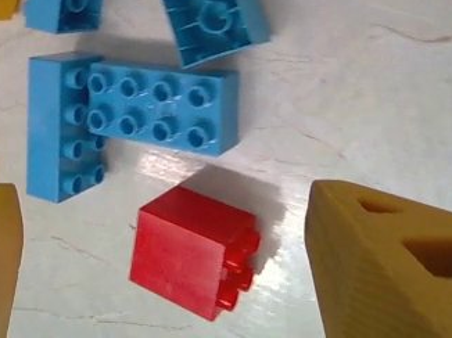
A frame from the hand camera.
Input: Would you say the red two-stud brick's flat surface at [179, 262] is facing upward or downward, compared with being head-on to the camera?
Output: down
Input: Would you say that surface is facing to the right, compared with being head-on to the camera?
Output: nope
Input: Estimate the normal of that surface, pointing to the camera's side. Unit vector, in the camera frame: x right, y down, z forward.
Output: x=-0.39, y=0.27, z=-0.88
